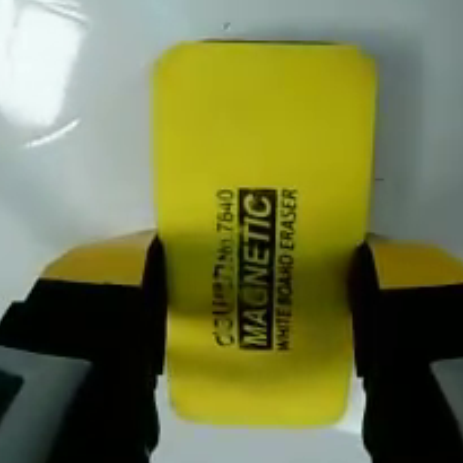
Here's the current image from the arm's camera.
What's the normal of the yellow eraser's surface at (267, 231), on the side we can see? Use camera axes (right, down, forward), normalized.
x=-0.08, y=0.35, z=-0.93
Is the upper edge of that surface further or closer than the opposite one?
Closer
